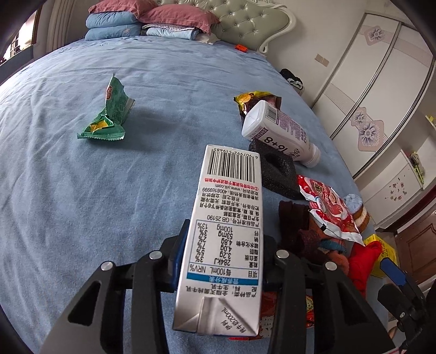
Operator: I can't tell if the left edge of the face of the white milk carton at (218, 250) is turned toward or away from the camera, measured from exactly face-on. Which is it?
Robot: Toward
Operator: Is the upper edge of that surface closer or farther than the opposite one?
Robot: Farther
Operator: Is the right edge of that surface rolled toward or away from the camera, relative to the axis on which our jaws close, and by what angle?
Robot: Away by 10°
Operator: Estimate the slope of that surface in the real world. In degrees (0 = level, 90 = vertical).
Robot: 6°
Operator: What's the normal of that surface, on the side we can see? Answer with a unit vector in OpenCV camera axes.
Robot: [0.18, -0.63, -0.76]
